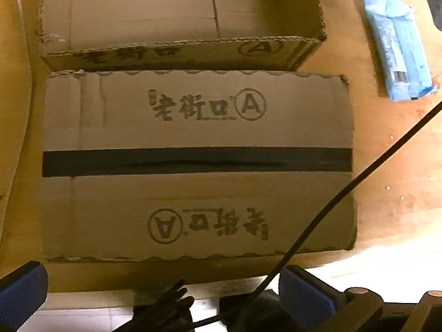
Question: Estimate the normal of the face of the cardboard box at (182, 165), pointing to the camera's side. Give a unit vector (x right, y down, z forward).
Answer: (0.18, -0.11, -0.98)

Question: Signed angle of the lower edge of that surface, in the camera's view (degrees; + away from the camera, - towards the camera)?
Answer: -7

